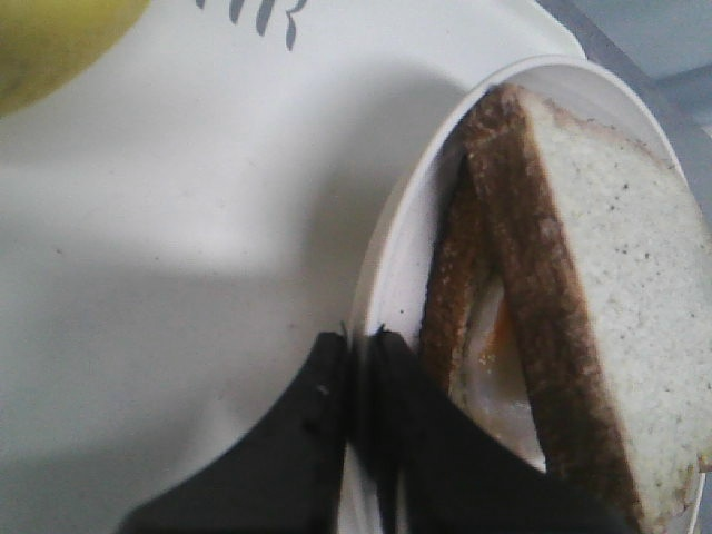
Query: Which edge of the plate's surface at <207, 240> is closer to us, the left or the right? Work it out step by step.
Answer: Normal (right, down, forward): (0.72, -0.10, -0.69)
Result: Left
